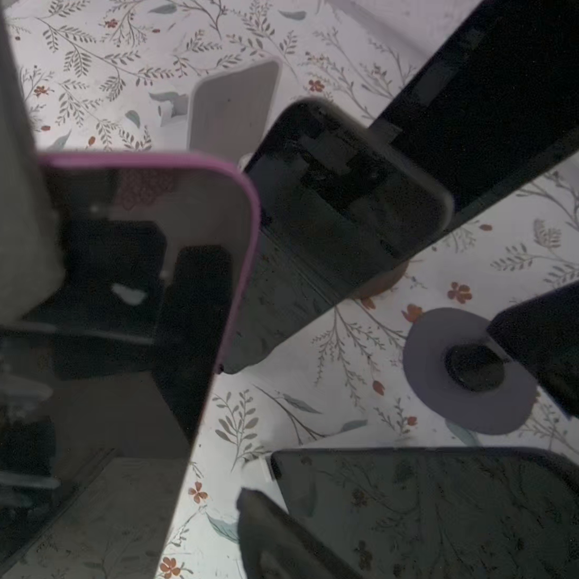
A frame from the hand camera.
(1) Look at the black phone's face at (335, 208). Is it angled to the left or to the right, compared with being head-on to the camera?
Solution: Left.
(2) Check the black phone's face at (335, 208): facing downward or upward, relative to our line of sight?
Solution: Down.
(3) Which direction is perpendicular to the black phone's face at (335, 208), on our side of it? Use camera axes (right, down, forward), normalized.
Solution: [-0.51, 0.40, -0.76]
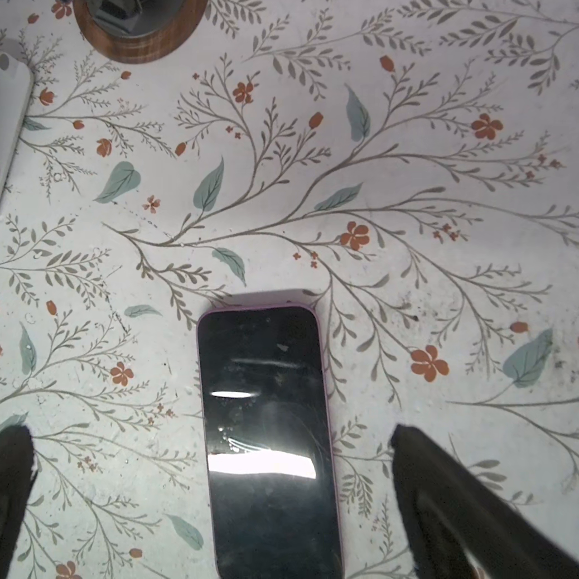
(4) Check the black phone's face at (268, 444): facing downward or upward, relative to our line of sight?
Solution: Down.
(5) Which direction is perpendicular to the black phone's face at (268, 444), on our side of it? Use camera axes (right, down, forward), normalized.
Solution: [0.02, 0.09, -1.00]
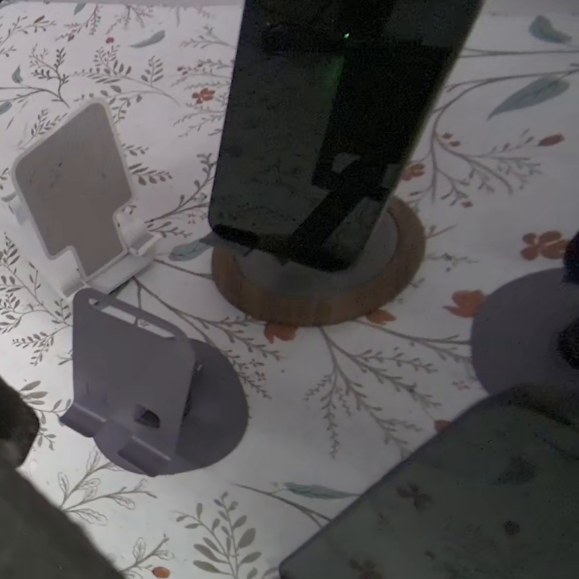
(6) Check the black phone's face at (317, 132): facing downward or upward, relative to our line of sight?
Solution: Down.
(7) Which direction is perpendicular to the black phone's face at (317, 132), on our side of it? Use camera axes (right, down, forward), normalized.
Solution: [-0.43, 0.54, -0.72]
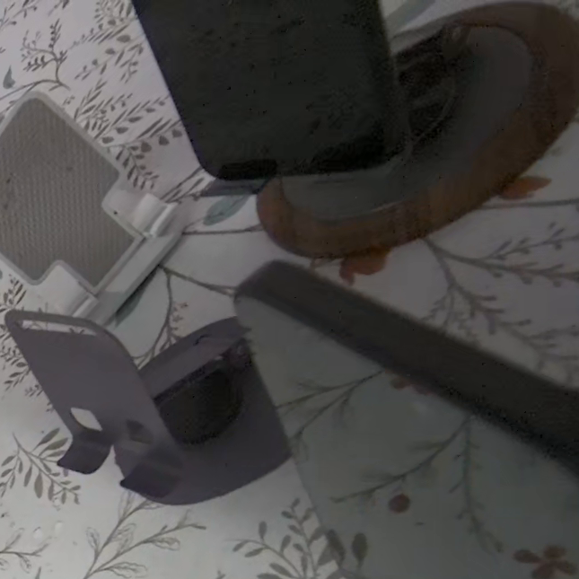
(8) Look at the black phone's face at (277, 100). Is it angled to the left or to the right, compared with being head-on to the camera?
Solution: Left.
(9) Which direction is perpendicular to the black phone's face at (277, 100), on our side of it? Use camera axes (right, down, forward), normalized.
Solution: [-0.48, 0.69, -0.54]
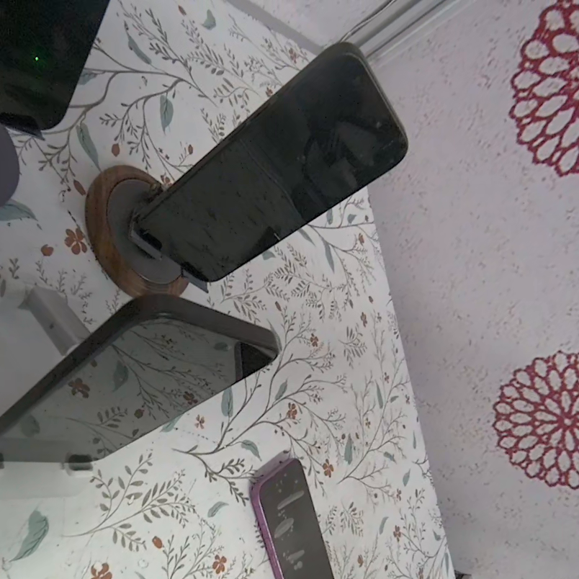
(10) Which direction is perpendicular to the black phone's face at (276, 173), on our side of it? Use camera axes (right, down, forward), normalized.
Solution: [0.04, 0.76, -0.65]
